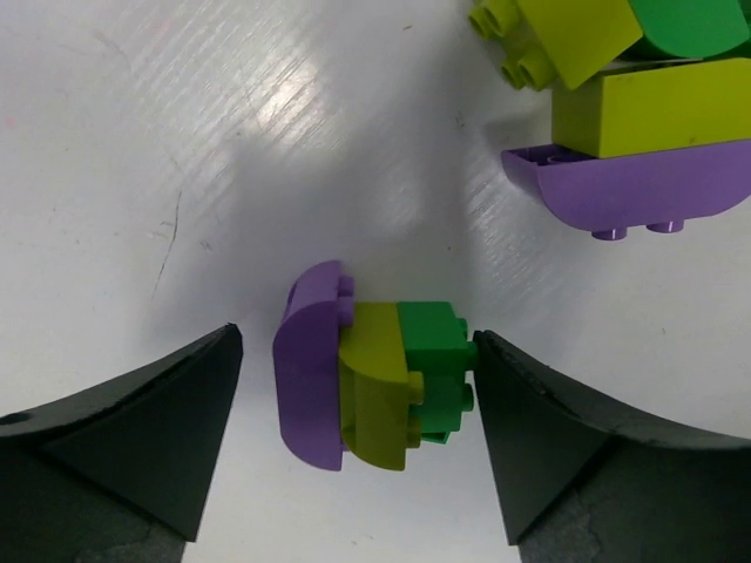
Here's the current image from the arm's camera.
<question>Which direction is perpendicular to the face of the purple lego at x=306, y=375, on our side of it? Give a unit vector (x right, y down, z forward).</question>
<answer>(-0.01, 0.32, -0.95)</answer>
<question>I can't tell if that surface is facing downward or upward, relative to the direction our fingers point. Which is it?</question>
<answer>Up.</answer>
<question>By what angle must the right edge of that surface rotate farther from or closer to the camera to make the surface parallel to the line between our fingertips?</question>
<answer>0 degrees.</answer>
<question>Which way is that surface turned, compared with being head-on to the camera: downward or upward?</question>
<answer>Down.</answer>
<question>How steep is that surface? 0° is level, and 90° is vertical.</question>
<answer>5 degrees.</answer>
